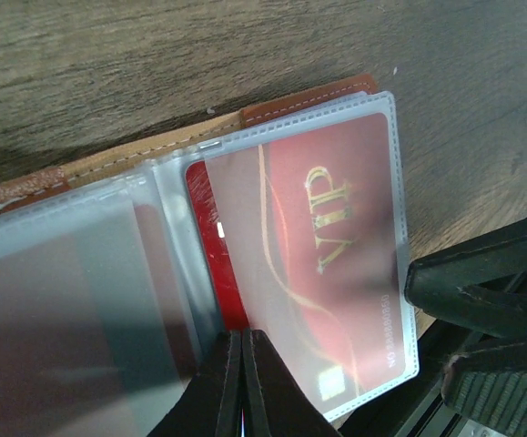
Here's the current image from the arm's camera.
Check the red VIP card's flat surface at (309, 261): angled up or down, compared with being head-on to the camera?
Down.
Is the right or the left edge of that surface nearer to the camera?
Left.
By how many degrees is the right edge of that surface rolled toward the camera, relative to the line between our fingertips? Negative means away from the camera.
-20
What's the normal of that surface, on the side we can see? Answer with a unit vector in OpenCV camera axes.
x=0.40, y=0.23, z=-0.89
